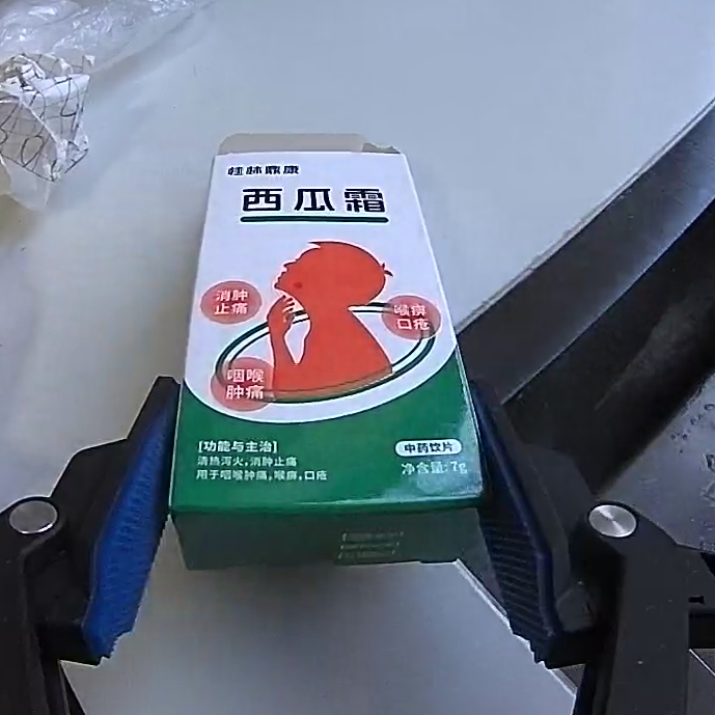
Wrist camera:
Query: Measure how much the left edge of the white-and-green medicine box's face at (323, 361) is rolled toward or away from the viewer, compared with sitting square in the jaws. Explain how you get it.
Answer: Normal (right, down, forward): x=0.07, y=-0.61, z=-0.79
Line between the fingertips: x=1.00, y=0.00, z=0.06
Result: toward the viewer by 2 deg
